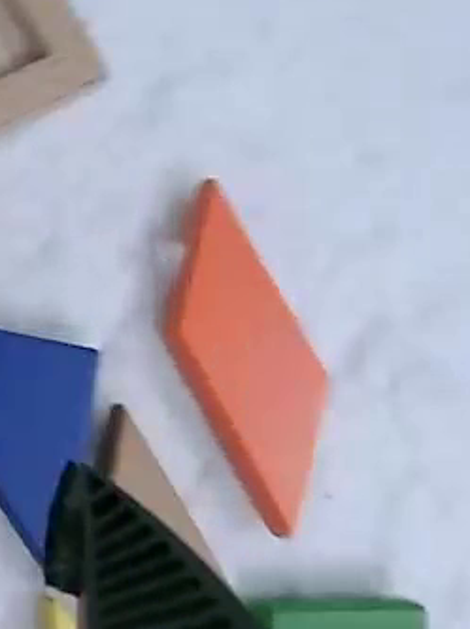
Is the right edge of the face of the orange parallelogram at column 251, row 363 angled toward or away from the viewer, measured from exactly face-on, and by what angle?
Away by 33 degrees
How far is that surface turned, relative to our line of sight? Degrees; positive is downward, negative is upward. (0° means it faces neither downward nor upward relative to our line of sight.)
-8
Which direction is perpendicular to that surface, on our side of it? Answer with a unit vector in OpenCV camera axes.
(0.53, -0.17, -0.83)
